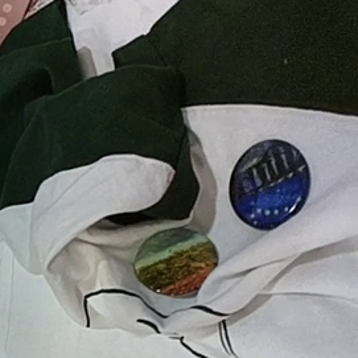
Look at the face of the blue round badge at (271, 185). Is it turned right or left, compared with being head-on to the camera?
left
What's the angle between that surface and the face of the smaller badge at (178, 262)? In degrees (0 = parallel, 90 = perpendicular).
40 degrees
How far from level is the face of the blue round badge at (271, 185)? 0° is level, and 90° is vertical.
11 degrees
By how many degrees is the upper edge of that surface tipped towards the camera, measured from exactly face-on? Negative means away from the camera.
-19
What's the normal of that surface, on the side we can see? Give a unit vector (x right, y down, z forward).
[-0.58, -0.29, -0.76]
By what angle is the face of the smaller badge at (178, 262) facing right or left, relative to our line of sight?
0 degrees
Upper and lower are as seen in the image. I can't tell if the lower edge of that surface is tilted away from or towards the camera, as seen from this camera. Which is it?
towards the camera
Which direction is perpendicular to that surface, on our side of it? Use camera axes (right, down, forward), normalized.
[-0.04, -0.71, -0.70]
